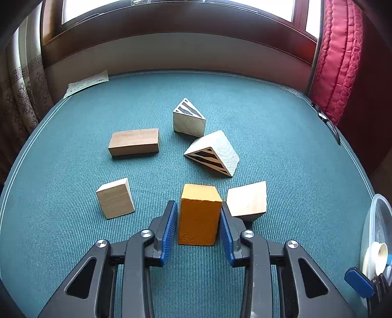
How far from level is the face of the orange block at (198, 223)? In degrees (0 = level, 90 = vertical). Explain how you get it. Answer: Normal (right, down, forward): [0.01, 0.08, -1.00]
Up: [0.08, -0.64, -0.76]
Result: 45°
